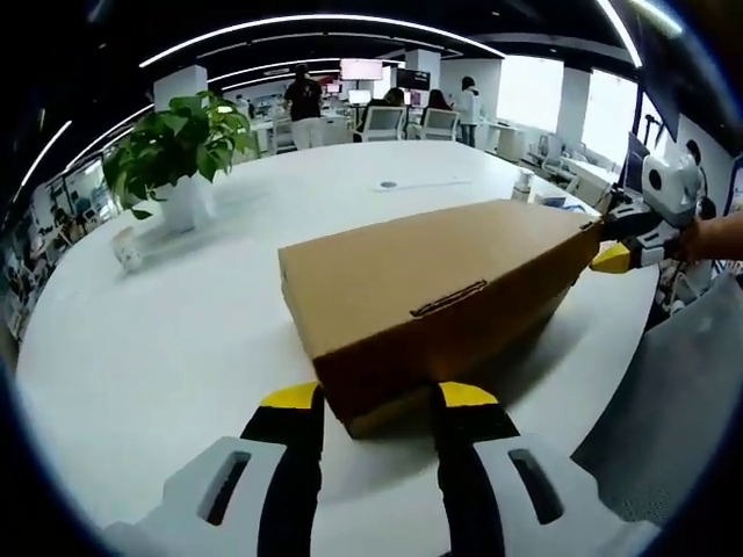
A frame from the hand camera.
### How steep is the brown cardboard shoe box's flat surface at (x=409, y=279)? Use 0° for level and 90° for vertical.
15 degrees.

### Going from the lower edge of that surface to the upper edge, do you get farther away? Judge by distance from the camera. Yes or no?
Yes.

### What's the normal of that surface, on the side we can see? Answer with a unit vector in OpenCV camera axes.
x=-0.13, y=-0.87, z=-0.47

